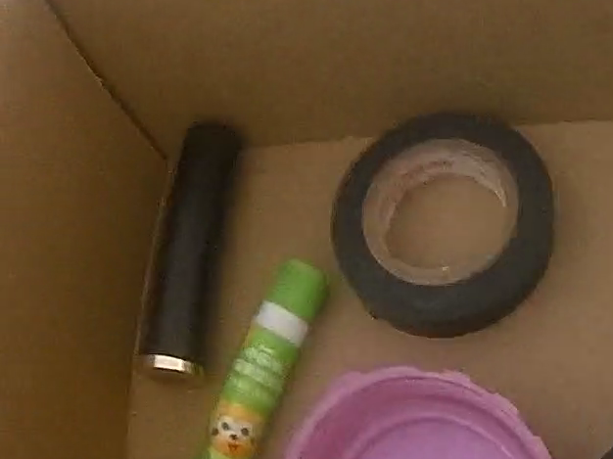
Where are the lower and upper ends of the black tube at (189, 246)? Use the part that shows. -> (170, 375) and (220, 120)
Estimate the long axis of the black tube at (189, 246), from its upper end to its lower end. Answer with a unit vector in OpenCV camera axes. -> [-0.15, 0.90, -0.41]
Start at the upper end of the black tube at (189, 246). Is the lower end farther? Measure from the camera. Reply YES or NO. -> NO
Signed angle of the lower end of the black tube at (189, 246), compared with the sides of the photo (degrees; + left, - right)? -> 11
